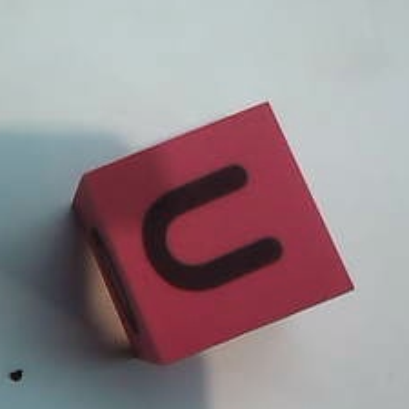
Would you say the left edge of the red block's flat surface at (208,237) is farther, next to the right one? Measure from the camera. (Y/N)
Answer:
N
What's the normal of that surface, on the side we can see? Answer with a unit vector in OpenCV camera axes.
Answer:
(0.20, -0.14, -0.97)
